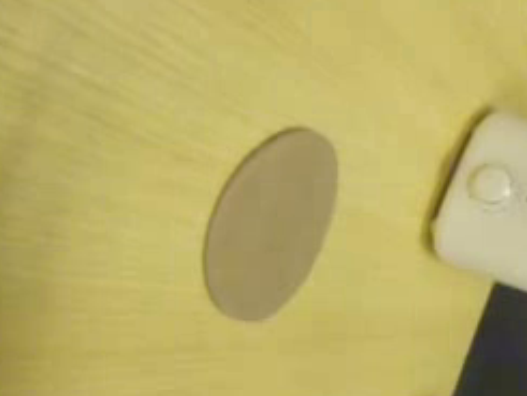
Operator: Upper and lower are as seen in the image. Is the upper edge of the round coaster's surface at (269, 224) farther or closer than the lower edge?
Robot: Closer
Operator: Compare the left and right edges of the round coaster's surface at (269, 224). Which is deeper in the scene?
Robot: The right edge
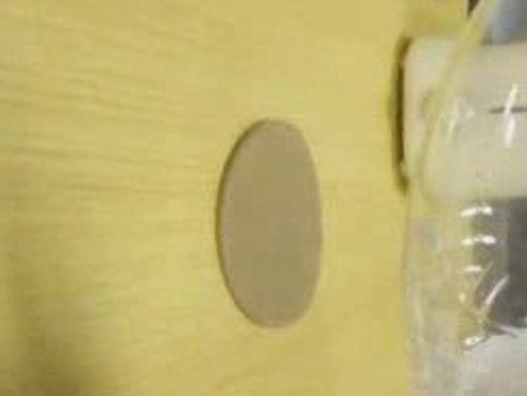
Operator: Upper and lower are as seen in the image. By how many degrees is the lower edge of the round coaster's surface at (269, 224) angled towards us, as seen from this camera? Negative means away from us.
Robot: -2
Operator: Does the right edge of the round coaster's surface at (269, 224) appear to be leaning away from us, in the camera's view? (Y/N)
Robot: Y
